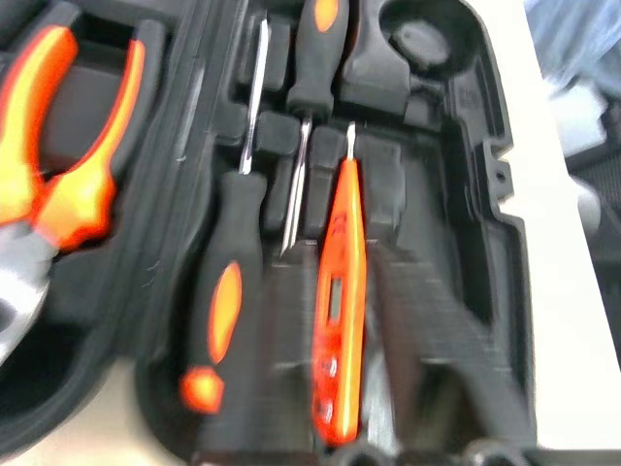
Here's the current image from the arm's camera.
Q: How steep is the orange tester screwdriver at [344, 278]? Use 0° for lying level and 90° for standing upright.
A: 1 degree
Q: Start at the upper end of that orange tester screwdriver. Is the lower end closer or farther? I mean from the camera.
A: closer
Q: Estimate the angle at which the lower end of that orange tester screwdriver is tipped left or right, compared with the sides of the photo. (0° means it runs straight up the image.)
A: 3 degrees left
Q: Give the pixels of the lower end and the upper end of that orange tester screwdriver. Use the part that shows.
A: [336, 445] and [350, 123]
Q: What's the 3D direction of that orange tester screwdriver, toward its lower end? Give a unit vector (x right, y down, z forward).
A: x=-0.08, y=0.91, z=-0.42
